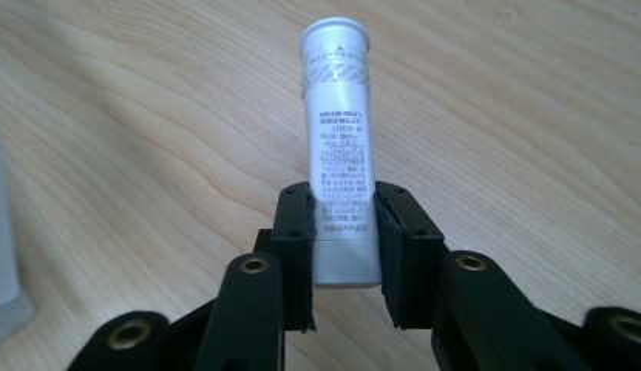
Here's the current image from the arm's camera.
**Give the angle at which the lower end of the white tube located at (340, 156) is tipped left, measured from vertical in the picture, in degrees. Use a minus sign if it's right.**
-4

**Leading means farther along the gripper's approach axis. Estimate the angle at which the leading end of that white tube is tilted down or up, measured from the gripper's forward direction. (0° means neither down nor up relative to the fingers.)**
64 degrees up

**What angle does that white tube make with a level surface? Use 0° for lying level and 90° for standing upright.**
17 degrees

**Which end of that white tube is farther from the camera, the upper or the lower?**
The upper end

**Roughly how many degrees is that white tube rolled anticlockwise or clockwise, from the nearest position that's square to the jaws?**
4 degrees anticlockwise

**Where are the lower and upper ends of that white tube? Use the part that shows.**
(348, 286) and (330, 18)

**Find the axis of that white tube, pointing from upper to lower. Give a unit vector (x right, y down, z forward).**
[0.06, 0.99, -0.14]

